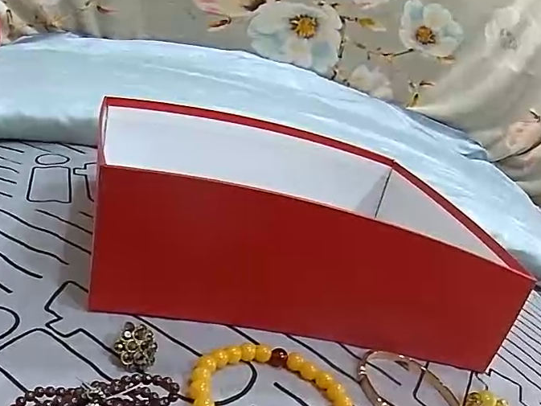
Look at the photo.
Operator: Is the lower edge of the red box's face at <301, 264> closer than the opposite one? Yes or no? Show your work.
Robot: Normal (right, down, forward): (0.24, 0.40, -0.88)
Result: no
